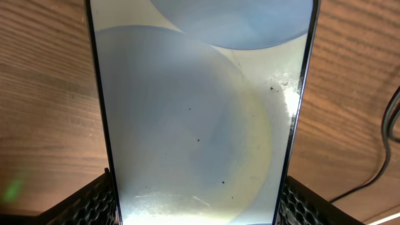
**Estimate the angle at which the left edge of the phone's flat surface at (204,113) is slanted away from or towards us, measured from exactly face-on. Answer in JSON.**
{"direction": "towards", "degrees": 2}

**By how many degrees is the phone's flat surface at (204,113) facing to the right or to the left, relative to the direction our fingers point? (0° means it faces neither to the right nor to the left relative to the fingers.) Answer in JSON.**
{"direction": "right", "degrees": 1}

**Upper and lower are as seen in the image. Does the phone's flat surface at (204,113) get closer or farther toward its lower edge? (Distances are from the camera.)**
farther

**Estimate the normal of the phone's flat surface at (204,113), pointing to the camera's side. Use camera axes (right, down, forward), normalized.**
[0.01, 0.38, -0.93]

